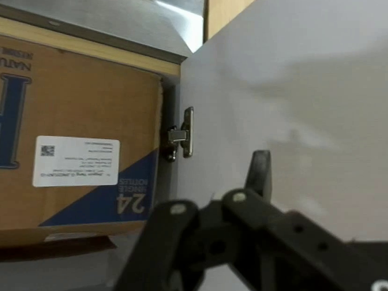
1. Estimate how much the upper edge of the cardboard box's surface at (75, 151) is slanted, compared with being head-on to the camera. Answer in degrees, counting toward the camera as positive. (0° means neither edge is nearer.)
-8
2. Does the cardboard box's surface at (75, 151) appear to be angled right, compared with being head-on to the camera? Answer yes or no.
yes
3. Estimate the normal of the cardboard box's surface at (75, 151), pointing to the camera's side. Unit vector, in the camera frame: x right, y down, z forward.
(0.47, -0.14, -0.87)
